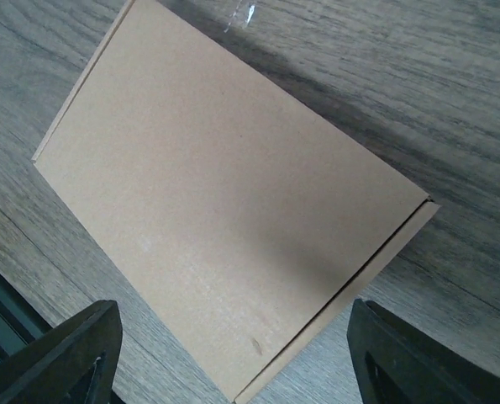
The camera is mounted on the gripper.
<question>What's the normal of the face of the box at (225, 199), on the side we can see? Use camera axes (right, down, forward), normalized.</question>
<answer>x=-0.32, y=-0.06, z=-0.95</answer>
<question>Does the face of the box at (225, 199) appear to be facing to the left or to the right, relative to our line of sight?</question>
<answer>to the left</answer>
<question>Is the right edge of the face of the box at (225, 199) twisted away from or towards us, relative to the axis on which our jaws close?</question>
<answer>towards us</answer>
